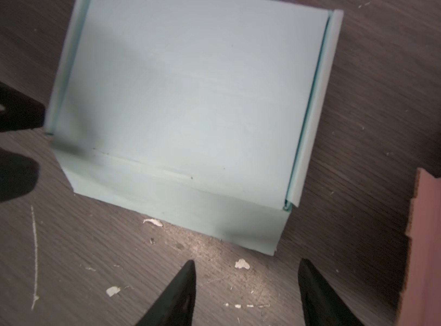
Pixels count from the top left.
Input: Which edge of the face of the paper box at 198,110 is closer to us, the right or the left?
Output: right
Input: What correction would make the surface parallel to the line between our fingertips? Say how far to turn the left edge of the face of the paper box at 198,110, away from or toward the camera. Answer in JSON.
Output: {"turn": "toward", "degrees": 5}
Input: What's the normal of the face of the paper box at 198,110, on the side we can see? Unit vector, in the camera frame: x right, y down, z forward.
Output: (-0.23, -0.05, -0.97)
